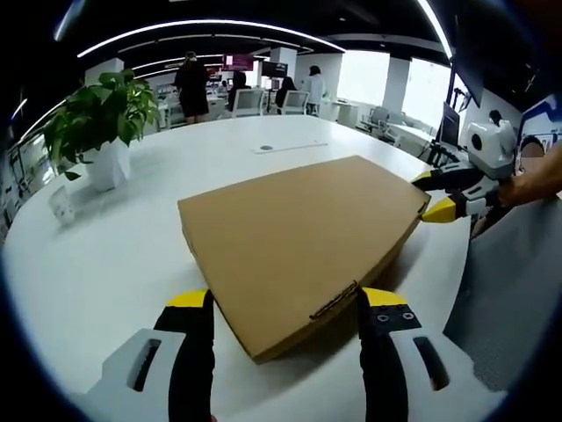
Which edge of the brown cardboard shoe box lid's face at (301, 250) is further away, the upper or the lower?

upper

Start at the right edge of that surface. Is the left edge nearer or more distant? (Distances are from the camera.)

nearer

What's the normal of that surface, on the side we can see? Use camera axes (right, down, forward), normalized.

(0.08, -0.77, -0.64)

